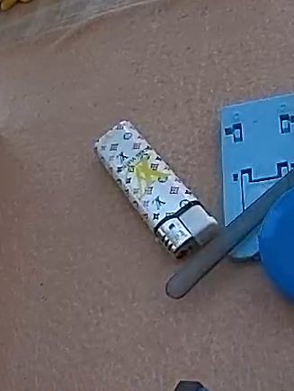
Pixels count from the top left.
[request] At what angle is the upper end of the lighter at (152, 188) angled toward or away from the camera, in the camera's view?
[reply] Away by 41°
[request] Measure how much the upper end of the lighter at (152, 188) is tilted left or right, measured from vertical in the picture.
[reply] Left by 37°
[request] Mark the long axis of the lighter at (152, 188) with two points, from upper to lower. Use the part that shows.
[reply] (109, 129) and (196, 246)
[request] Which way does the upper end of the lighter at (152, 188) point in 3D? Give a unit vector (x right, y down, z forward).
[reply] x=-0.45, y=-0.61, z=0.65
